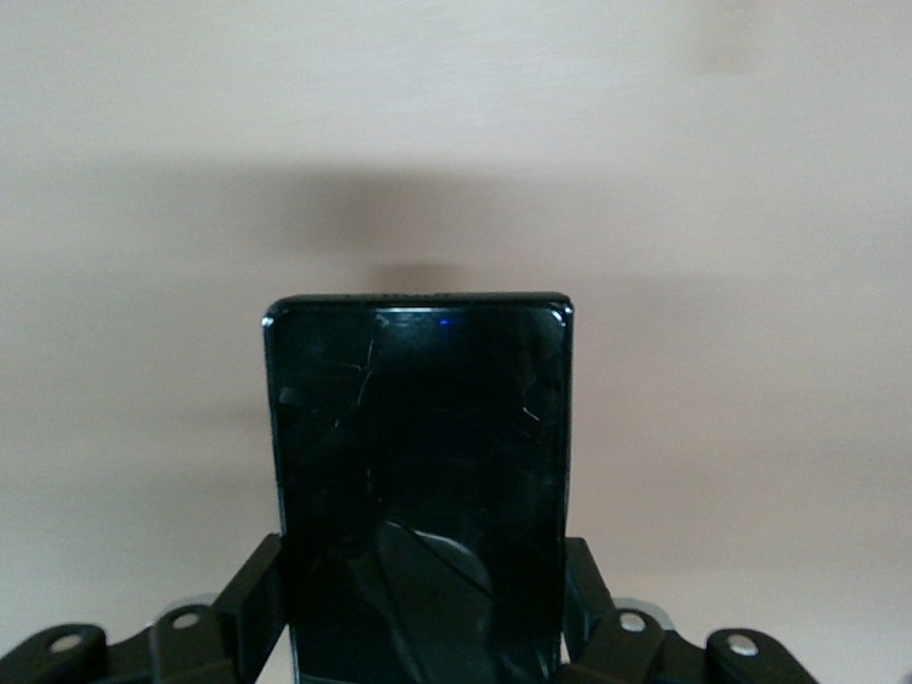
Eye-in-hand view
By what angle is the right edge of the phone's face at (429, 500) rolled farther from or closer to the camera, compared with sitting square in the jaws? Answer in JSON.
{"direction": "none", "degrees": 0}
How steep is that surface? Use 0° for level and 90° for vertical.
12°
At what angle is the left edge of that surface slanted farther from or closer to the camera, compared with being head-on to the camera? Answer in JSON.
{"direction": "farther", "degrees": 4}
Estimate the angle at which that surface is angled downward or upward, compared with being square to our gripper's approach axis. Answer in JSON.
{"direction": "down", "degrees": 6}
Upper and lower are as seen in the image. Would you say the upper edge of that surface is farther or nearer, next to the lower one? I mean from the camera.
Nearer
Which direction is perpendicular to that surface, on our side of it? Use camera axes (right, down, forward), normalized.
x=-0.01, y=0.18, z=-0.98
